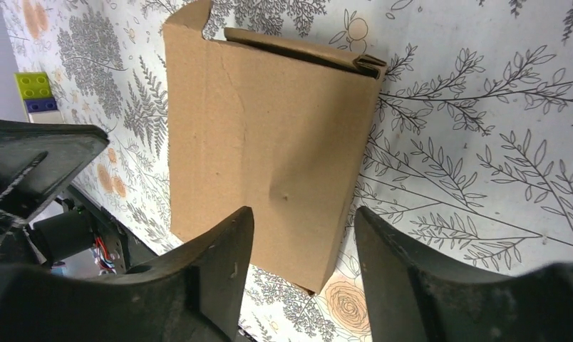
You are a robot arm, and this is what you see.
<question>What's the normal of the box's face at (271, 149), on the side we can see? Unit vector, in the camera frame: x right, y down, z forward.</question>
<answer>x=-0.42, y=0.36, z=-0.83</answer>
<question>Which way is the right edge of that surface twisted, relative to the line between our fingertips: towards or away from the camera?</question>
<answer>Towards</answer>
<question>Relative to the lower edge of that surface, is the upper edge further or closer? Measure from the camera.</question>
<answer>Closer</answer>
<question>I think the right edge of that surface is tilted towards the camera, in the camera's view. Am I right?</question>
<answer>Yes</answer>
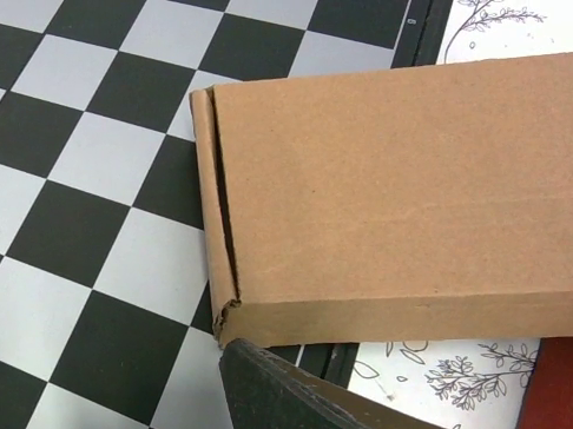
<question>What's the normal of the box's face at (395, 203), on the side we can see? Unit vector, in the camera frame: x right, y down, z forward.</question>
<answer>x=0.21, y=-0.52, z=-0.83</answer>
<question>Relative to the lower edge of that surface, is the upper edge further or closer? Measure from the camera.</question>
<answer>Further</answer>
